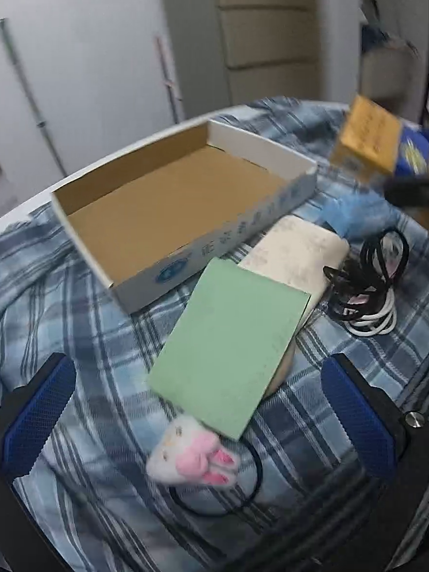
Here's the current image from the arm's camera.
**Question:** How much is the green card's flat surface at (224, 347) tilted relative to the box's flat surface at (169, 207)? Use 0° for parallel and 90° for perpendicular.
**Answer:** 20°

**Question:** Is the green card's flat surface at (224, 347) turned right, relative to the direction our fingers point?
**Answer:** no

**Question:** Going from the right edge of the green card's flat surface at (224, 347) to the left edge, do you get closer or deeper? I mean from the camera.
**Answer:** deeper

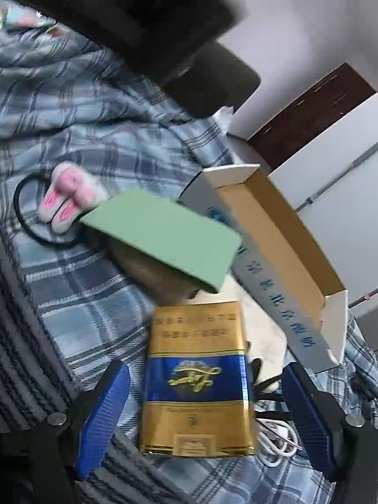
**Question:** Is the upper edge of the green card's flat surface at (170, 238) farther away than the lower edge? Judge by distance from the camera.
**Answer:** yes

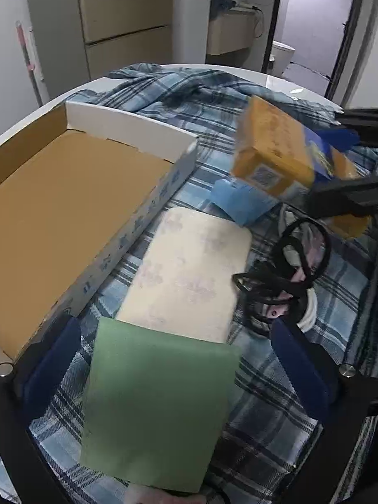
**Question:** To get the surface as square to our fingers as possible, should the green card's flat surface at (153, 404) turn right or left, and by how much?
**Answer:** turn it right by 4°

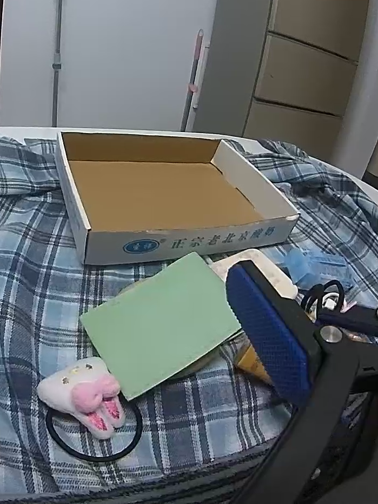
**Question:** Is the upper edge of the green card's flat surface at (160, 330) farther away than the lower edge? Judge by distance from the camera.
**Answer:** yes

